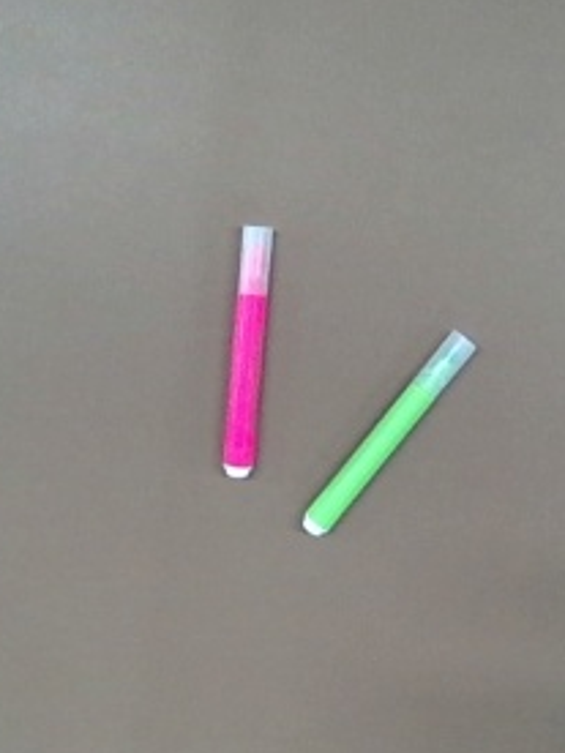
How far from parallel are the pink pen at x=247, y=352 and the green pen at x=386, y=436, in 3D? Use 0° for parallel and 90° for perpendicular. 33°
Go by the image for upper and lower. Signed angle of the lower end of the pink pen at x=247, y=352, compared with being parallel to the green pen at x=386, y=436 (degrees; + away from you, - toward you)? 0
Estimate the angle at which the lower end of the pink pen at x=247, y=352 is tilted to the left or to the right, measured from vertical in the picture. 5° left
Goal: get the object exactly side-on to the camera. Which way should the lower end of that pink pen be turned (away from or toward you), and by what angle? Turn it 4° toward me
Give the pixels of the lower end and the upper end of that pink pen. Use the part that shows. x=237, y=476 and x=258, y=226
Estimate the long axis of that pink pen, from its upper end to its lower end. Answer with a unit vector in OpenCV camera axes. x=-0.09, y=0.99, z=0.08
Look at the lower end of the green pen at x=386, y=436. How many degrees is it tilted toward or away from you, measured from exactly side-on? 3° away
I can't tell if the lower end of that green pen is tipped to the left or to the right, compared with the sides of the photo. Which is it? Left
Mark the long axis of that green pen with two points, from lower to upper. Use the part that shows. x=308, y=532 and x=466, y=338
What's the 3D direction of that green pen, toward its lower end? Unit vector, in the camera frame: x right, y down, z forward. x=-0.62, y=0.78, z=0.07
